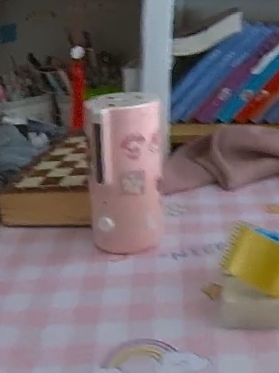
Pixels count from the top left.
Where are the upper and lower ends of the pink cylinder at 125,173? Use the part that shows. 126,93 and 128,253
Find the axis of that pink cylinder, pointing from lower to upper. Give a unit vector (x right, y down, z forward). x=-0.02, y=-0.93, z=-0.37
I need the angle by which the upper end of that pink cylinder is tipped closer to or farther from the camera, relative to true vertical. 1° farther
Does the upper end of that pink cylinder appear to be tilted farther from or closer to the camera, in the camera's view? closer
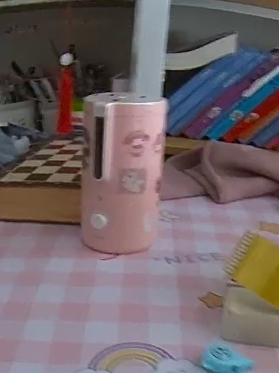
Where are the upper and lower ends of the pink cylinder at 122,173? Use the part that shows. 128,93 and 117,253
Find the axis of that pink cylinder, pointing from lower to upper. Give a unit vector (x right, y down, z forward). x=0.07, y=-0.94, z=-0.33
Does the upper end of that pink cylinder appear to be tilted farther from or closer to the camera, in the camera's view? closer
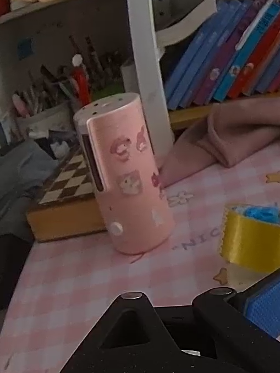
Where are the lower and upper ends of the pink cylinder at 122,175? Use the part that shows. 149,250 and 103,98
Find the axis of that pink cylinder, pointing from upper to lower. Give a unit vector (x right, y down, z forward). x=0.30, y=0.87, z=0.40
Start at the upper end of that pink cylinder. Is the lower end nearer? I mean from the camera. nope
